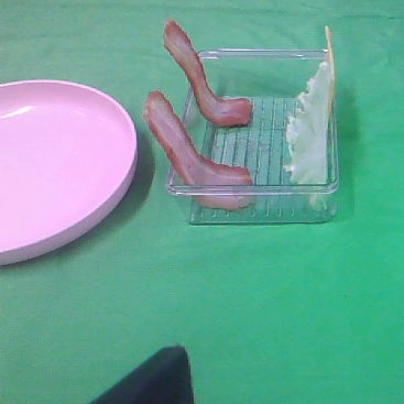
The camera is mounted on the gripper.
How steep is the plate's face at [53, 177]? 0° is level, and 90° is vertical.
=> 2°
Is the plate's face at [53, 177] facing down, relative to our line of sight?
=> no
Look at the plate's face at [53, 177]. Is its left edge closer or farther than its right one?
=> farther
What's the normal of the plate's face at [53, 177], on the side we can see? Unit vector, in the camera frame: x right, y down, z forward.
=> (-0.19, -0.66, -0.73)
